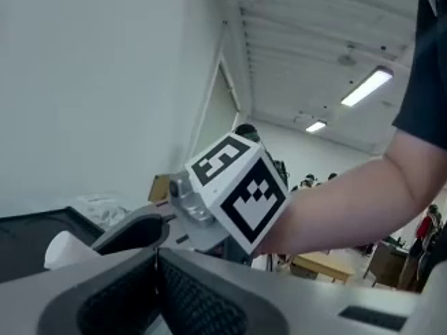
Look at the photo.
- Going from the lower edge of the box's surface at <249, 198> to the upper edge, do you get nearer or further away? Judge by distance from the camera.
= Nearer.
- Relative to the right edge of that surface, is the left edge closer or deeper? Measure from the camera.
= Closer.
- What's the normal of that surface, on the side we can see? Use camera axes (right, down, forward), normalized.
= [0.57, 0.09, -0.82]
